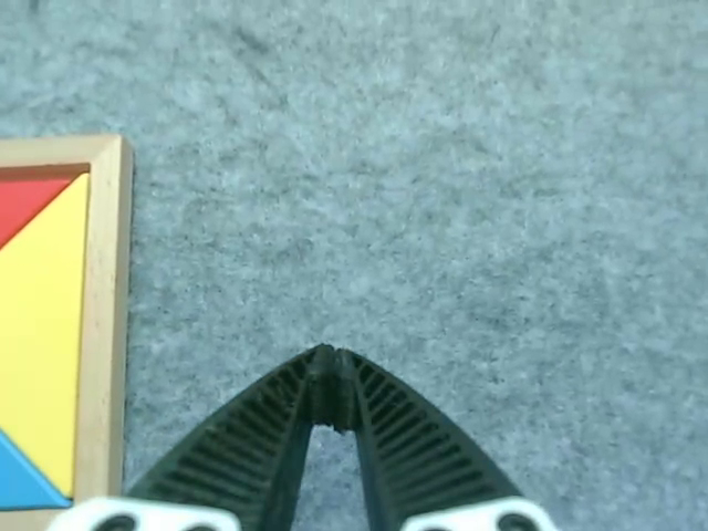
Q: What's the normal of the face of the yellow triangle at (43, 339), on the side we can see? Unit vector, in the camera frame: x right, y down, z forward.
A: (-0.02, -0.20, -0.98)
